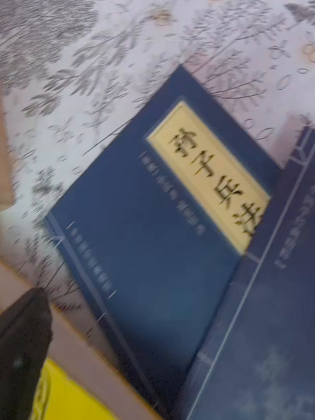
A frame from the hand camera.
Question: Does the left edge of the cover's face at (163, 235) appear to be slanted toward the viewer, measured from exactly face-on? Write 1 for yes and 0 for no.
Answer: 0

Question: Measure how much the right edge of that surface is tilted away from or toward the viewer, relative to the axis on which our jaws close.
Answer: 15 degrees toward the viewer

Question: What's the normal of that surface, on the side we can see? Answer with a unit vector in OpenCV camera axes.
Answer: [-0.40, -0.03, -0.92]

